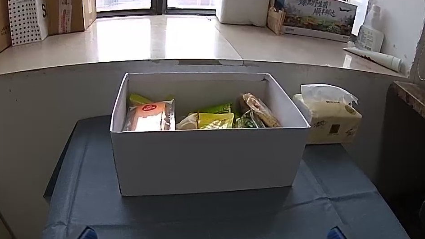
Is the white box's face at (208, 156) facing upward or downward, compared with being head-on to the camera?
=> Down
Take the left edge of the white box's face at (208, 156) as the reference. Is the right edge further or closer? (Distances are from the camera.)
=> Further
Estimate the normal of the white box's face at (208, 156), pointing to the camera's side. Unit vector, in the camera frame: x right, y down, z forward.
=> x=0.16, y=0.52, z=-0.84
